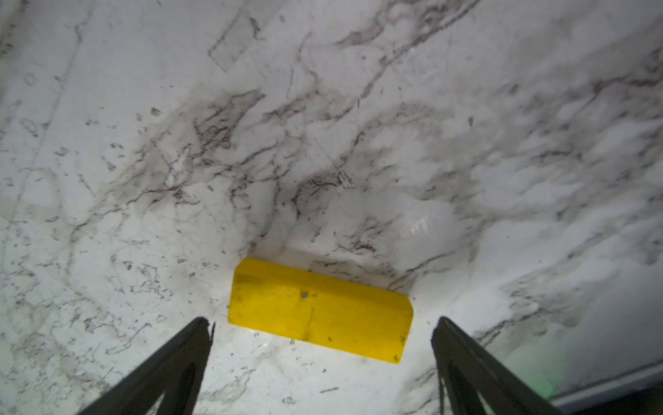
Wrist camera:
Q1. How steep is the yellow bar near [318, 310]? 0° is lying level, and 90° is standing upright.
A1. 0°.

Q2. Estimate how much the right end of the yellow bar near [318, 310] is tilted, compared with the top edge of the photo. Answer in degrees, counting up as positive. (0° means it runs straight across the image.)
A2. -16

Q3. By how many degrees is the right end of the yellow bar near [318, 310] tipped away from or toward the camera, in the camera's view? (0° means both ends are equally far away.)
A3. Away by 5°.

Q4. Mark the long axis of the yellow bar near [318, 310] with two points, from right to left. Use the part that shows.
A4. [411, 337] and [230, 285]

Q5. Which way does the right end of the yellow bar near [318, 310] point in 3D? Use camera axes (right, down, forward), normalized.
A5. [0.97, 0.26, 0.03]

